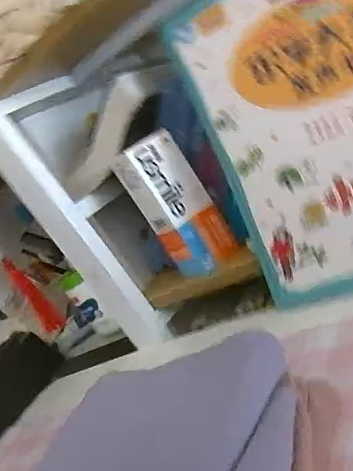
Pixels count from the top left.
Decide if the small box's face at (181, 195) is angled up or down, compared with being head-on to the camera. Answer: up
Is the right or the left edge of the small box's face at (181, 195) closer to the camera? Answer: the left edge
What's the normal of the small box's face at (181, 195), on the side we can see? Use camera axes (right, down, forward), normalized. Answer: x=0.46, y=-0.12, z=-0.88
